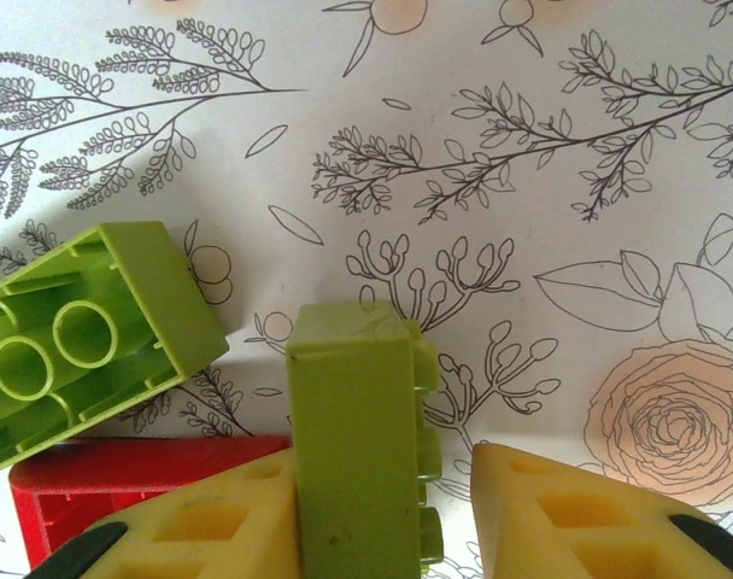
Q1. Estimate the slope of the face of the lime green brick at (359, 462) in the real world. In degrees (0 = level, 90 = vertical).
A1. 7 degrees

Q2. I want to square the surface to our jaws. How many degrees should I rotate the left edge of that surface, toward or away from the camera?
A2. 0 degrees

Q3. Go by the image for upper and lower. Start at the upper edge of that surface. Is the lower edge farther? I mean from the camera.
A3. yes

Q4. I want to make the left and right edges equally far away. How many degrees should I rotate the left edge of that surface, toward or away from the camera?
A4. turn it toward the camera by 3 degrees

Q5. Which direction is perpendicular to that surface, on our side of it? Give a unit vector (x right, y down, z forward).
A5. x=-0.04, y=0.16, z=-0.99

